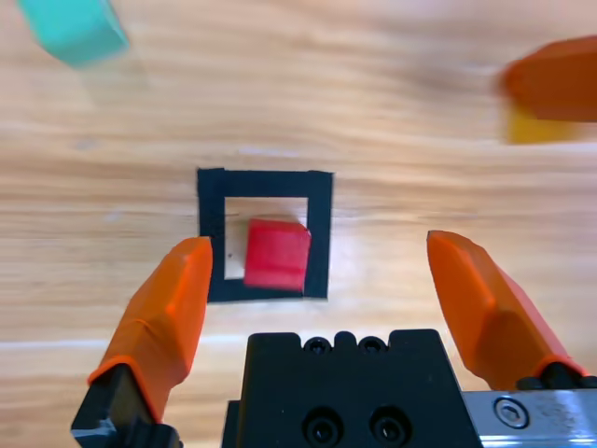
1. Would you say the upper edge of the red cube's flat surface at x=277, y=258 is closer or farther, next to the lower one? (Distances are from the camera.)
closer
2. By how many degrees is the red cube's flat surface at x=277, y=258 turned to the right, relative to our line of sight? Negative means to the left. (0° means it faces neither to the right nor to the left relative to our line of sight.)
5
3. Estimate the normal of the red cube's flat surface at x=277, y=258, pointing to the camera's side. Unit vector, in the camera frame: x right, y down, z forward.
x=0.14, y=0.14, z=-0.98
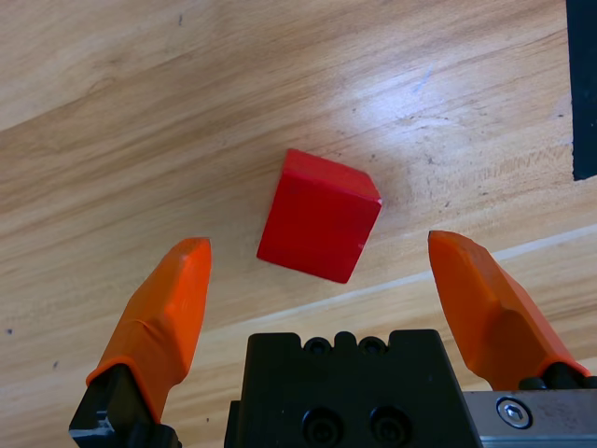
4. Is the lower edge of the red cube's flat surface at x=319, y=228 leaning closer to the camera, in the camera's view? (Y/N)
N
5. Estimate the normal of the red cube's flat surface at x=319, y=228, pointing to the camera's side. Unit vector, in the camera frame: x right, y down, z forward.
x=-0.03, y=0.42, z=-0.91
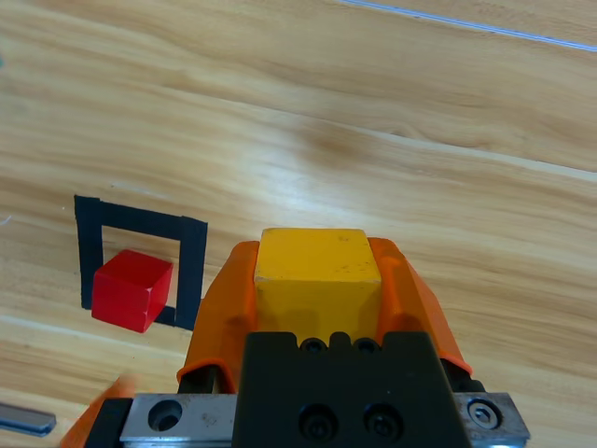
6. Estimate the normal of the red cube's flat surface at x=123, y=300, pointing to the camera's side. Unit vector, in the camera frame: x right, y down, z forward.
x=-0.10, y=0.32, z=-0.94
